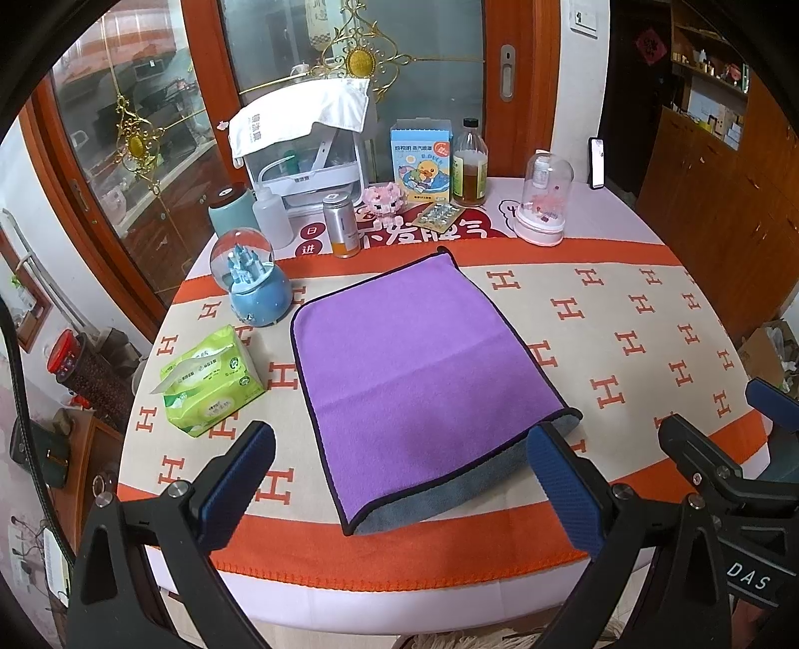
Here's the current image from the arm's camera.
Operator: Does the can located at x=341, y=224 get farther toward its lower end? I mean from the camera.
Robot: yep
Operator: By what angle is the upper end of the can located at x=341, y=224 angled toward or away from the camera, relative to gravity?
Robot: away by 7 degrees
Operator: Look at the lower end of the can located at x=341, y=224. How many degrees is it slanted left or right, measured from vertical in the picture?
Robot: right by 11 degrees
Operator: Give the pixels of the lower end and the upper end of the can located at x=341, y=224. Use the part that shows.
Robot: x=347, y=257 and x=334, y=192
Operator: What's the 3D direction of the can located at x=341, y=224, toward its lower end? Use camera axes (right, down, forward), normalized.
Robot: [0.08, 0.72, 0.69]
